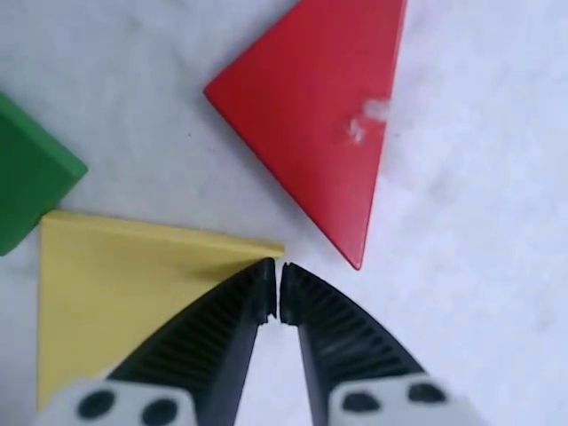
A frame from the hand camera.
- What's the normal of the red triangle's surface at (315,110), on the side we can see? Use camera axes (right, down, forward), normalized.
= (0.00, 0.29, -0.96)
